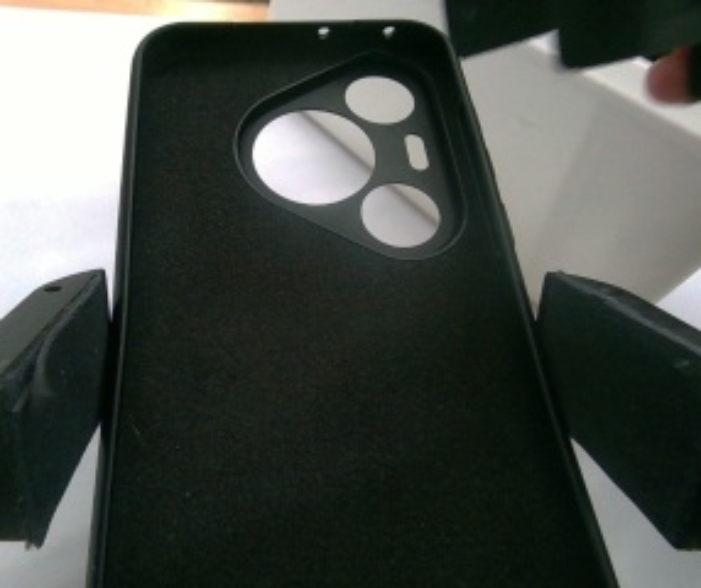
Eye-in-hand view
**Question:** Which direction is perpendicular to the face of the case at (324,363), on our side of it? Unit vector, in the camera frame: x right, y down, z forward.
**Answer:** x=0.16, y=-0.37, z=-0.92

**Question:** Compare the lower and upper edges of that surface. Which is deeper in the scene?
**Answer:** The upper edge

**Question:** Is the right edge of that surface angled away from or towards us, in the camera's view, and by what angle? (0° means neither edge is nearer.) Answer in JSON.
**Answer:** {"direction": "away", "degrees": 7}

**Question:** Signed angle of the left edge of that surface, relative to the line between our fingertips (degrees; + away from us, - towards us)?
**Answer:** -1

